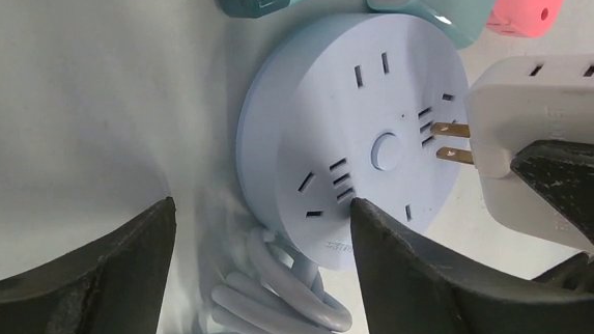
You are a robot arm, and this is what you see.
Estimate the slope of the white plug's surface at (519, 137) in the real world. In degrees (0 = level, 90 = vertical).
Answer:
77°
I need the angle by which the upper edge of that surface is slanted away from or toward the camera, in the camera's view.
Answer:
Toward by 34°
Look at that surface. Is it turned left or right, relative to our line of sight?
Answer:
Left
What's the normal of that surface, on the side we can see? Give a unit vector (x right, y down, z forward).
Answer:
[-0.66, 0.56, -0.50]
